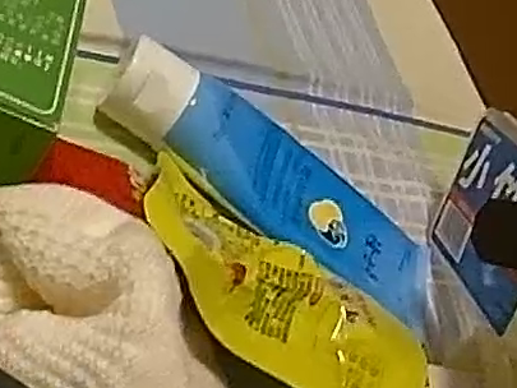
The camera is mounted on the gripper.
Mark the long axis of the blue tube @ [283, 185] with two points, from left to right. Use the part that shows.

[117, 68] and [439, 308]

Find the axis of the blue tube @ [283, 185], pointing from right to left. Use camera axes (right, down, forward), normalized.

x=-0.74, y=-0.49, z=-0.46

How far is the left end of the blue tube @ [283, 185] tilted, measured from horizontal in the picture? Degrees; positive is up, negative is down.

37

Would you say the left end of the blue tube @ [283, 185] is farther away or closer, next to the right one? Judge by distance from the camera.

Closer.

